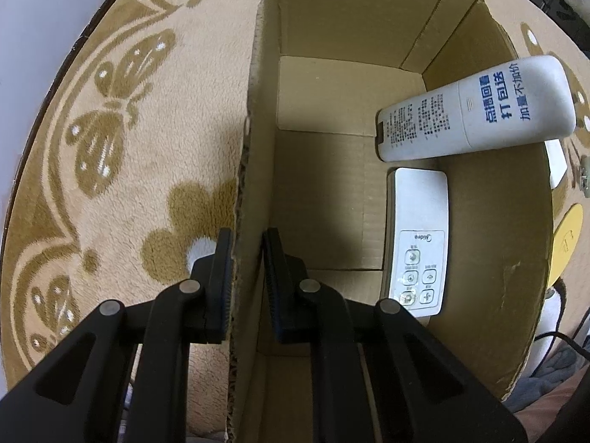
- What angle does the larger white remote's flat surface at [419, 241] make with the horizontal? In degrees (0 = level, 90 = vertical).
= 4 degrees
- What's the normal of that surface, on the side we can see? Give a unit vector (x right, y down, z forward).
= (0.03, -0.07, -1.00)
